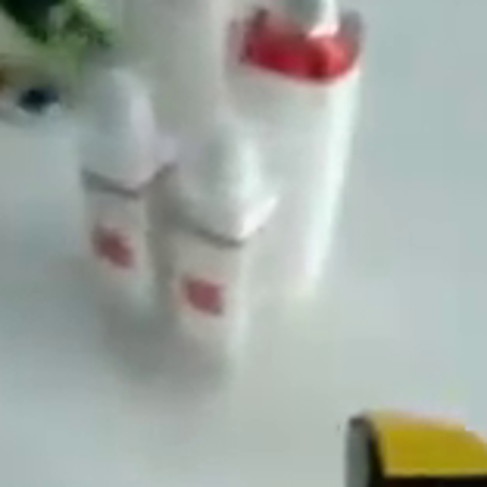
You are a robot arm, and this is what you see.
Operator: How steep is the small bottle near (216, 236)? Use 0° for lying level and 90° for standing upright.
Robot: 82 degrees
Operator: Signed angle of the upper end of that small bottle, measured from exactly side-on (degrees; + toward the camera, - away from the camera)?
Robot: 37
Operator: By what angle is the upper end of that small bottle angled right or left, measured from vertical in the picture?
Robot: Right by 4 degrees
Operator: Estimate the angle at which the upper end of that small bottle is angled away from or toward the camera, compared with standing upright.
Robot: Away by 8 degrees
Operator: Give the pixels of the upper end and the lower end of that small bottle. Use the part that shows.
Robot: (222, 116) and (205, 356)
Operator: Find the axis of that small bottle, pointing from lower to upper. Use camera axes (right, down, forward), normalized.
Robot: x=0.07, y=-0.80, z=-0.59
